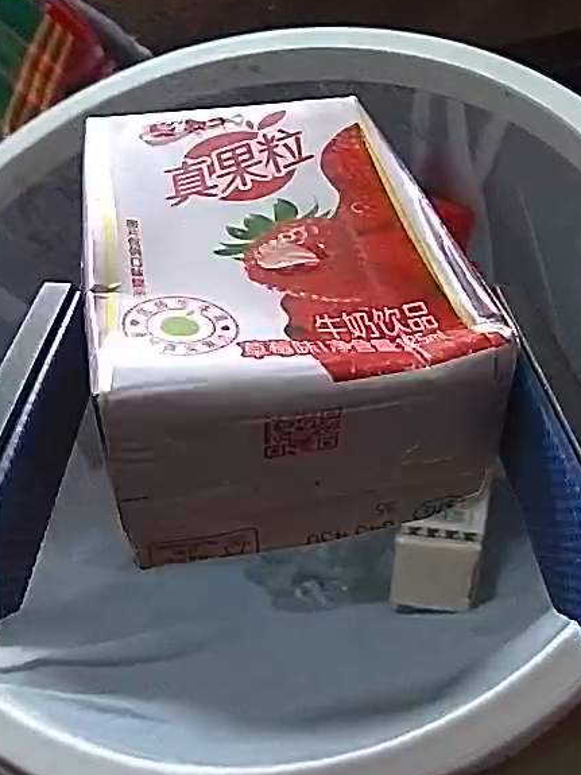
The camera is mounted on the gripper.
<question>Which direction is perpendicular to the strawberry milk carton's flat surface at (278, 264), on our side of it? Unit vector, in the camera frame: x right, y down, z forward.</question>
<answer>[0.02, -0.63, -0.78]</answer>
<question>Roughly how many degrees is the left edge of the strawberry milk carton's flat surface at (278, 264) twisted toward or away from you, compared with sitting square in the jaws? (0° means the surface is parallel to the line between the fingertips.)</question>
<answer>0°</answer>
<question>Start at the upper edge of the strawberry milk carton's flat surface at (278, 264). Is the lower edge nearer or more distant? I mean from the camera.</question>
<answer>nearer</answer>
